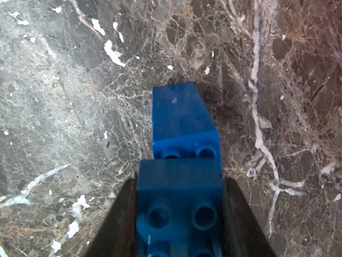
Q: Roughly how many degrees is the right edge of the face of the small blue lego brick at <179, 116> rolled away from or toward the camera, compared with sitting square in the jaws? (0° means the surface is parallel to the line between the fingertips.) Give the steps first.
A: Normal (right, down, forward): (-0.13, -0.88, -0.46)
Line between the fingertips: (1.00, 0.01, -0.02)
Result: 8° toward
